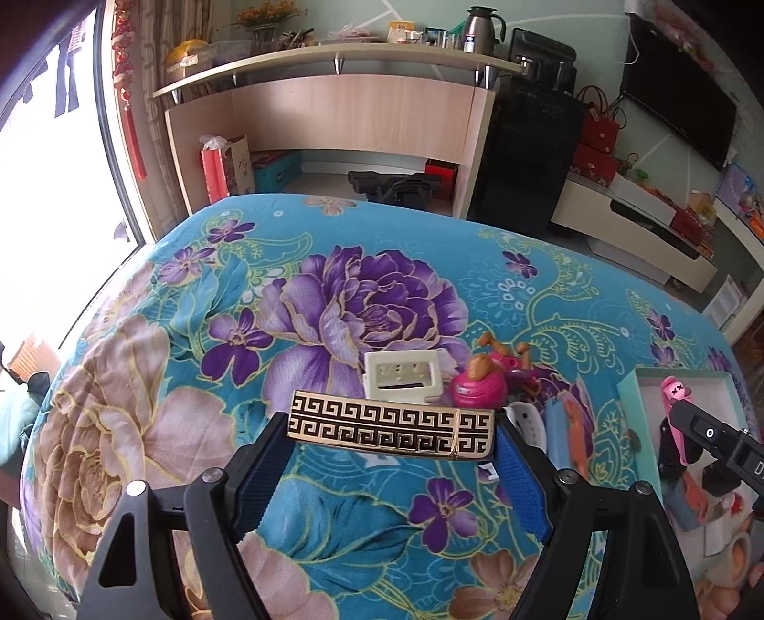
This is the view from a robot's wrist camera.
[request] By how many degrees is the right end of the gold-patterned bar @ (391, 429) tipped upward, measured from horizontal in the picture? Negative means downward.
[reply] -8
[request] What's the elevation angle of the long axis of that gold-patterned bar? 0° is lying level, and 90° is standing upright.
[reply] 3°
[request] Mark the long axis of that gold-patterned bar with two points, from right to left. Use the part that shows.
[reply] (493, 439) and (290, 412)
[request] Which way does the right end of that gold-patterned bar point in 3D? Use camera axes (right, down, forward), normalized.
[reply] [0.99, 0.12, -0.09]
